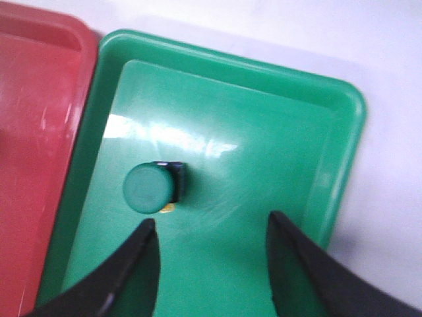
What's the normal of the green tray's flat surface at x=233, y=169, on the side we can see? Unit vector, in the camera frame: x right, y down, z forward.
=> x=-0.07, y=-0.01, z=-1.00
